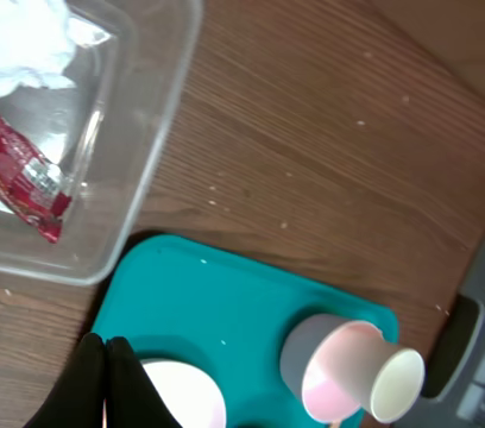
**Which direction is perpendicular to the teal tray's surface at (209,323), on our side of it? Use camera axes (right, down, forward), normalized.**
[0.61, 0.21, -0.76]

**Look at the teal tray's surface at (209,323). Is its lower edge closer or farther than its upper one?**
Farther

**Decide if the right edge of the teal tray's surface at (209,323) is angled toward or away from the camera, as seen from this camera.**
Away

